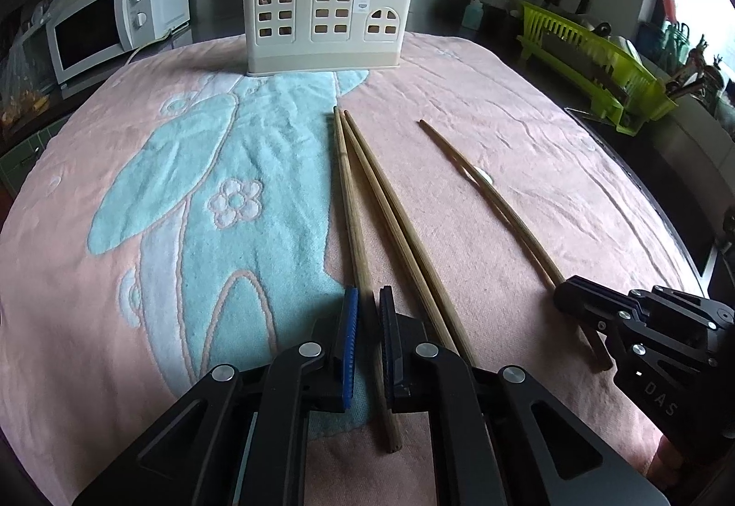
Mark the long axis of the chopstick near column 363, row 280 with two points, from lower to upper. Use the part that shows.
column 394, row 452 and column 335, row 106
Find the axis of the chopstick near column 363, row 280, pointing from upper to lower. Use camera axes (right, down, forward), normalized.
[0.16, 0.86, -0.49]
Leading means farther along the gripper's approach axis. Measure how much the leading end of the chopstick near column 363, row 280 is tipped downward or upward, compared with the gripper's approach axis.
up by 39 deg
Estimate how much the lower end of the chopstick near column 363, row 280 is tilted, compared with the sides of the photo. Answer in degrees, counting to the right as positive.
10
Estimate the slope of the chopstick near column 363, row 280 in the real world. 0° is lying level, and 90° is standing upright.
2 deg
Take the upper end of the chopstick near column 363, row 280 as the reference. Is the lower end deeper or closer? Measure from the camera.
closer
